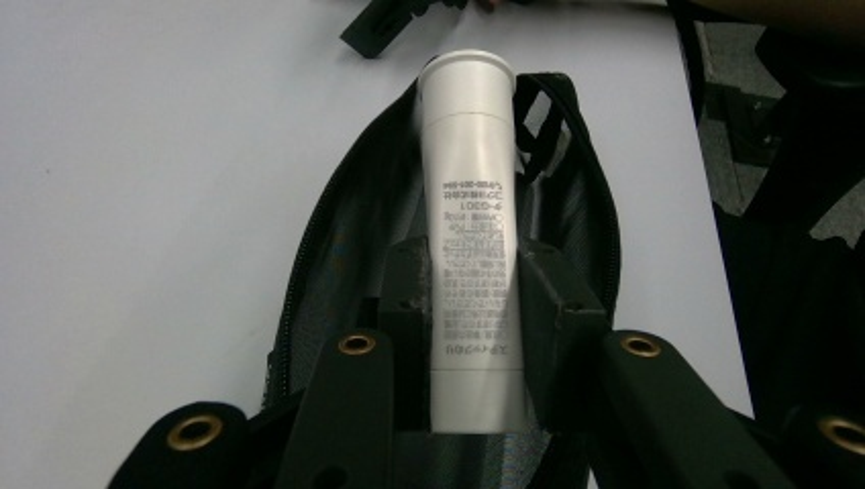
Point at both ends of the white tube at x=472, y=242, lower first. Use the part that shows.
x=475, y=433 and x=468, y=50
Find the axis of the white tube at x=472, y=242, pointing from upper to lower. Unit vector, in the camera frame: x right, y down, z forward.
[-0.01, 0.95, -0.31]
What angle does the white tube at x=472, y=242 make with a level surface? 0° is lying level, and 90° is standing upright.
15°
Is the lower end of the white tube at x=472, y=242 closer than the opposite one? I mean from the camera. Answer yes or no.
Yes
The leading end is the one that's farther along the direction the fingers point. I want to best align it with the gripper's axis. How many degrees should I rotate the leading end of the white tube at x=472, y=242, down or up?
Turn it 55° down
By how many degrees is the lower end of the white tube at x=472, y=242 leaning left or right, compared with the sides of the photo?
1° right
